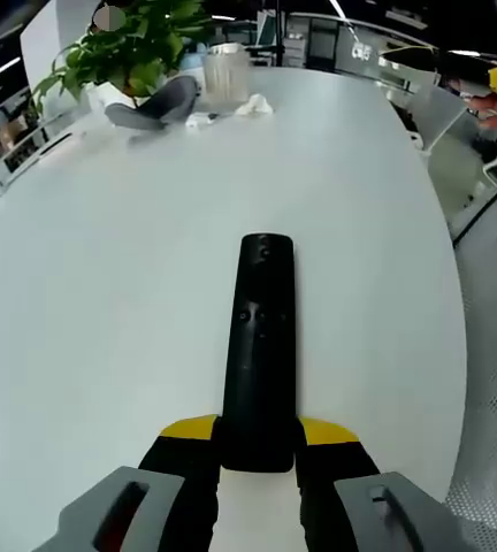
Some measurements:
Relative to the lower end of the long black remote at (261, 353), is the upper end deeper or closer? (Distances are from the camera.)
deeper
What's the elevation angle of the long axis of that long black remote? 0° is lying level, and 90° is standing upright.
3°
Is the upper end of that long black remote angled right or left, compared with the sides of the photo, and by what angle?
right by 2°
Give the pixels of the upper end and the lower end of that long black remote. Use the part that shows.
(266, 233) and (255, 472)
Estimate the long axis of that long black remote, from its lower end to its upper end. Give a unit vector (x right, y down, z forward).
x=0.07, y=-0.86, z=0.51
